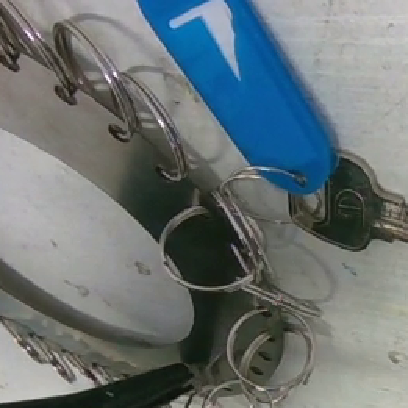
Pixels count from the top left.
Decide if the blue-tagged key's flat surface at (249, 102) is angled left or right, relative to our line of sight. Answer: Left
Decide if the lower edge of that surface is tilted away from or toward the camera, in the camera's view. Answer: Away from the camera
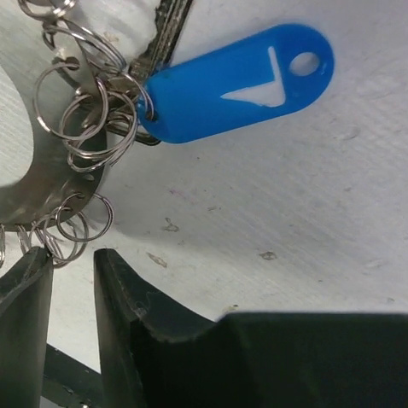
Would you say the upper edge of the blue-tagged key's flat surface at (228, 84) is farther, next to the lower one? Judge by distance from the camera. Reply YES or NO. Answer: NO
